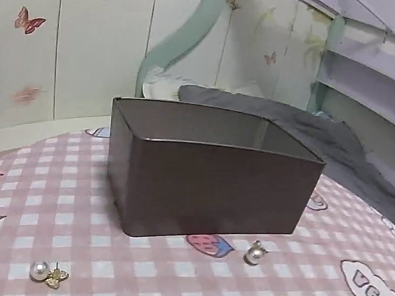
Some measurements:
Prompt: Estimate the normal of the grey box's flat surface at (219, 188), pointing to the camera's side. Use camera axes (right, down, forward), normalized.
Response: x=0.35, y=0.41, z=-0.84

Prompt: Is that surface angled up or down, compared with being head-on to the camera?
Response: down

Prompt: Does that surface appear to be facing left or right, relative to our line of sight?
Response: right

